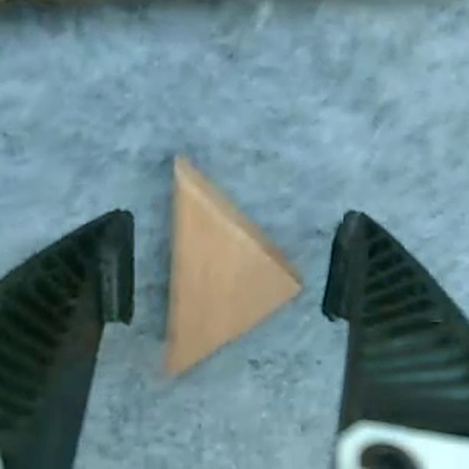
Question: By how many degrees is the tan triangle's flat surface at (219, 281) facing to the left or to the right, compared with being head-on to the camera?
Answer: 0 degrees

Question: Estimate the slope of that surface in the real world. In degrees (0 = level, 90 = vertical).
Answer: 2 degrees

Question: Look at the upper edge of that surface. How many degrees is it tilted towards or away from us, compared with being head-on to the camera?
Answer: towards us by 37 degrees

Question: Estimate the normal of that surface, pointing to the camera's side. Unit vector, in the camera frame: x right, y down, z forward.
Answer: [0.02, 0.55, -0.83]

